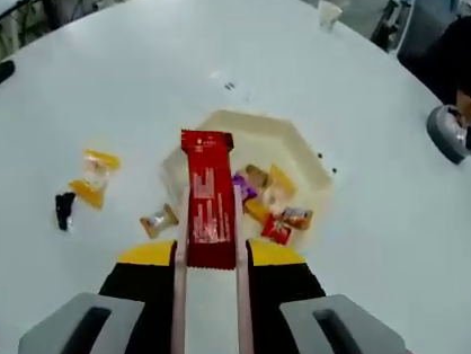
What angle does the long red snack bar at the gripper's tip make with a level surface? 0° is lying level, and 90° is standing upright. 0°.
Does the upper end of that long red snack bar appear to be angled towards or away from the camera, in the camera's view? Away.
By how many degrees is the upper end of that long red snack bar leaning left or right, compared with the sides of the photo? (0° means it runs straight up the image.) 1° right.
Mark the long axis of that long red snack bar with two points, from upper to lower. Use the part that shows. column 211, row 129 and column 209, row 270
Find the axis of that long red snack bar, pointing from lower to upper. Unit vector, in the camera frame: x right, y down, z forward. x=-0.04, y=-0.90, z=0.44
